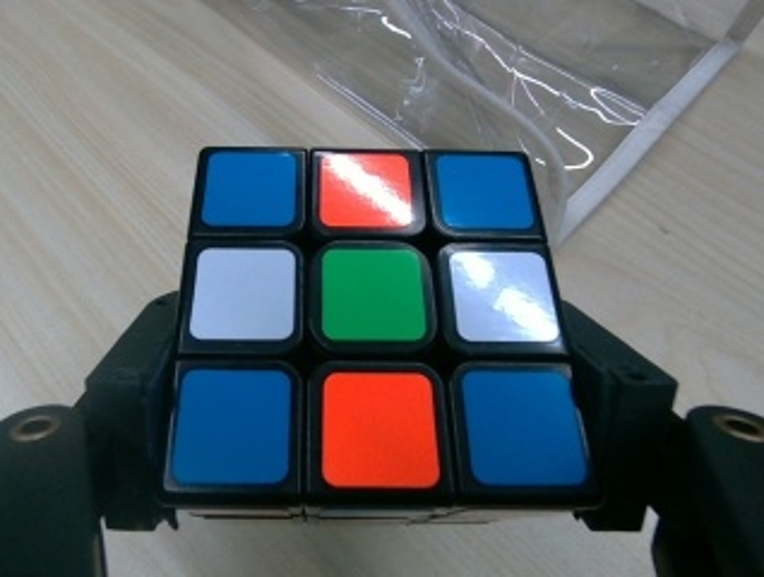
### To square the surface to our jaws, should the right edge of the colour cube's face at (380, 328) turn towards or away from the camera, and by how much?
Turn it away from the camera by 1 degree

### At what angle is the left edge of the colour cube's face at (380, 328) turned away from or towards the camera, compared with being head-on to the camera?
Towards by 8 degrees

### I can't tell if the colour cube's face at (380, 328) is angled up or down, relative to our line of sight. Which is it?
Up

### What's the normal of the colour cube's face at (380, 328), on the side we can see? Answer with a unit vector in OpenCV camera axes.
[0.12, -0.48, -0.87]

